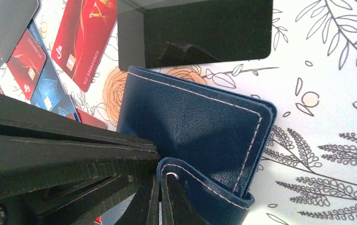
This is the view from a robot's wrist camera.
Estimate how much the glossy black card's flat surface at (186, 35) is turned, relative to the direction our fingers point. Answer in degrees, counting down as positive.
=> -18
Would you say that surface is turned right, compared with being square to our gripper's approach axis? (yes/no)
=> No.
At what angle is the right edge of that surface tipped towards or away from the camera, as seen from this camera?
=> Towards by 25°.
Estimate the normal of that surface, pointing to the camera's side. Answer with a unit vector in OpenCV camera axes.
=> x=-0.44, y=0.11, z=-0.89
